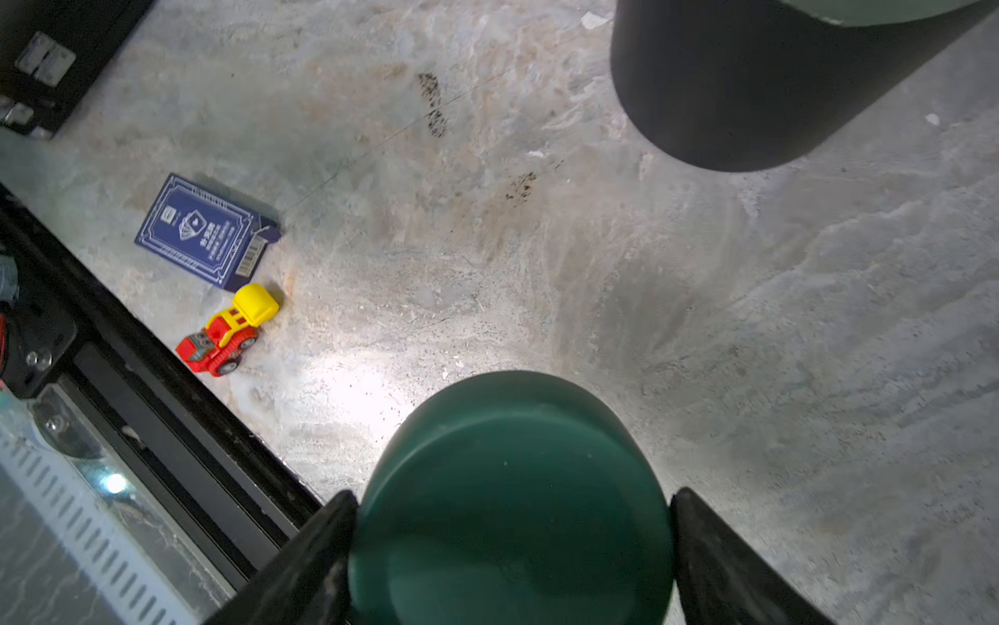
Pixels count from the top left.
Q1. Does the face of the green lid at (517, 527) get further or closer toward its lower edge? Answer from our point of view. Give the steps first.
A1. Normal (right, down, forward): [0.00, 0.12, -0.99]
Result: further

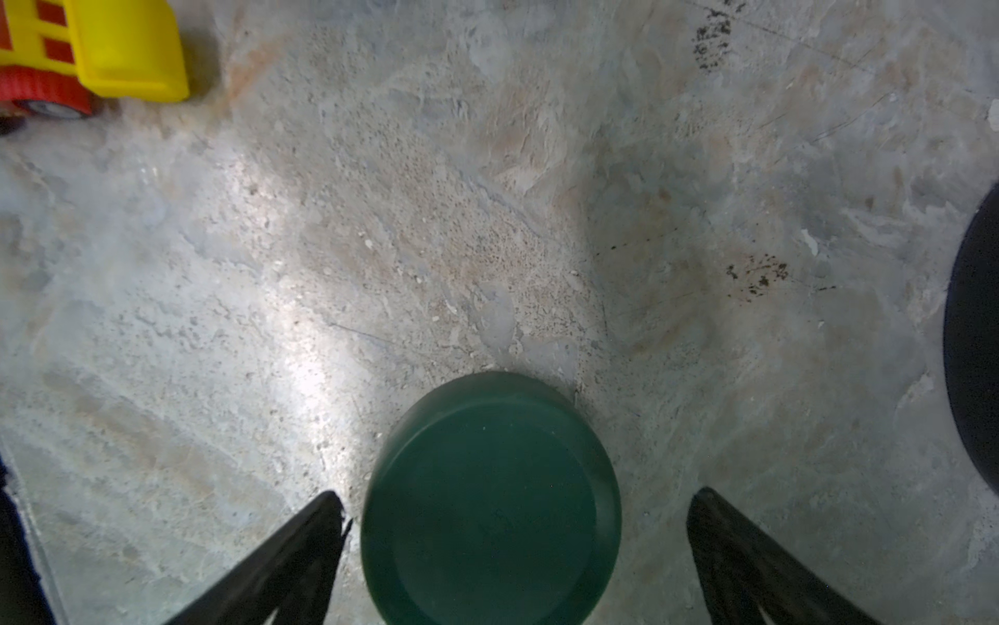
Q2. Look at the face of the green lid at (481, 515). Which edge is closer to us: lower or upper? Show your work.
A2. Normal (right, down, forward): [0.10, 0.08, -0.99]
Result: upper

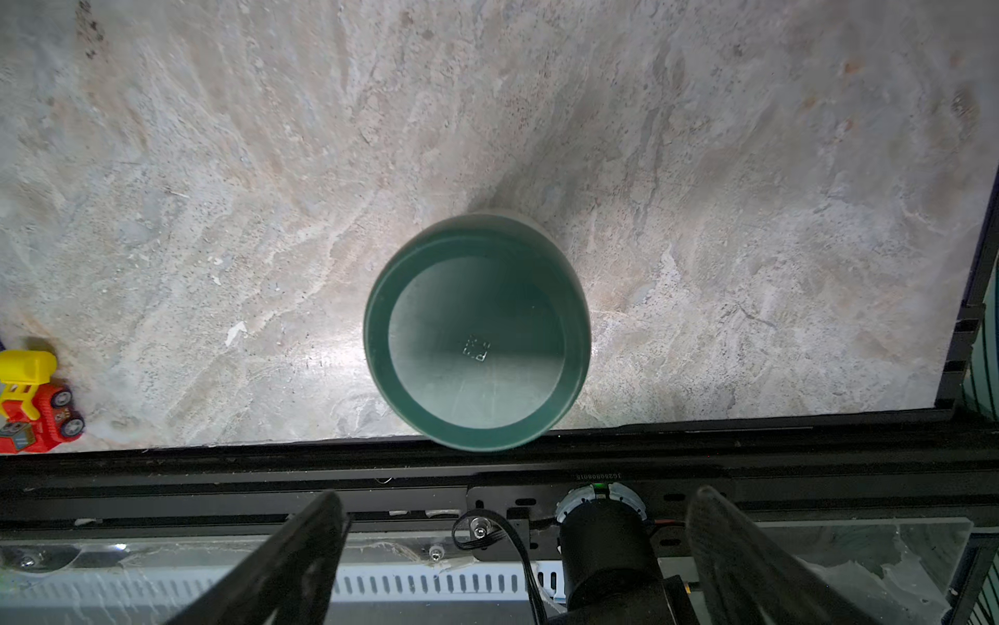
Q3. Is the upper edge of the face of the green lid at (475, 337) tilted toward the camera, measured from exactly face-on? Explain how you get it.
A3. Normal (right, down, forward): [-0.04, 0.26, -0.97]
Result: yes

